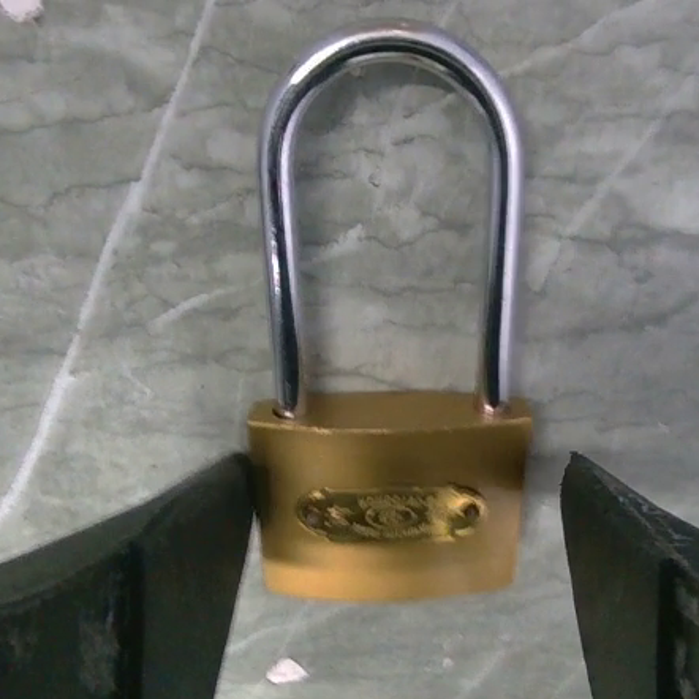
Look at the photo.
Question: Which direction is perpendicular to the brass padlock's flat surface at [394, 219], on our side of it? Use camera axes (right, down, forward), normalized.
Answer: (-0.03, 0.41, -0.91)

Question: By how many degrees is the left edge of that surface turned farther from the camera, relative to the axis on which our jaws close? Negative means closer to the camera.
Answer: -5

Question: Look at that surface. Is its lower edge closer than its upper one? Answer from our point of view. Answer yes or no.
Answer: No

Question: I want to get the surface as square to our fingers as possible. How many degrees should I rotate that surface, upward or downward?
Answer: Turn it downward by 24°

